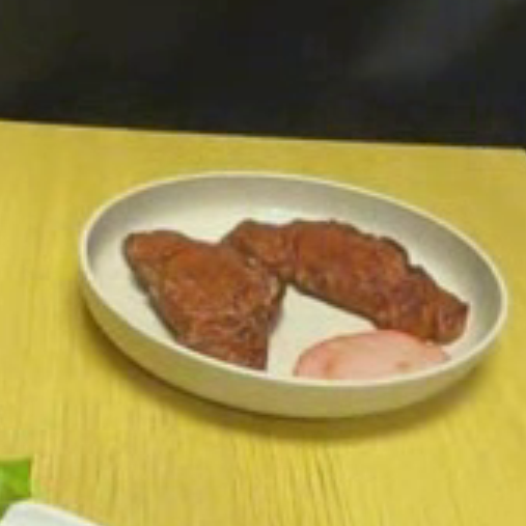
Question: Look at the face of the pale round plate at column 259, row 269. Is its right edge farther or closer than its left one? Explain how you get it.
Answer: Normal (right, down, forward): [0.17, -0.85, -0.50]
Result: farther

